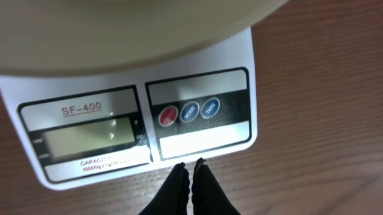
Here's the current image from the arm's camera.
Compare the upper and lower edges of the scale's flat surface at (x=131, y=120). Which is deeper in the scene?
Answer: lower
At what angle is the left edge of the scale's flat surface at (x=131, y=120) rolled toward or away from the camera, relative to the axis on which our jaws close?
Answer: 10 deg toward
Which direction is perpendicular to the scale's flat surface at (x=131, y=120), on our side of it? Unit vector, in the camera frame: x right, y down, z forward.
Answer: x=0.17, y=0.25, z=-0.95
